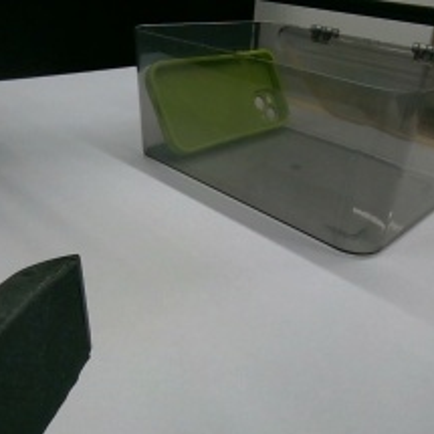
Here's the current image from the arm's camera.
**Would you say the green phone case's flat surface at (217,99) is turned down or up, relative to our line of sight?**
Down

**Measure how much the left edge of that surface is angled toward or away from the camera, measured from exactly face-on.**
Away by 47 degrees

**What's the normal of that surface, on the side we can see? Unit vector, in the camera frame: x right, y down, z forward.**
[-0.73, 0.32, -0.61]

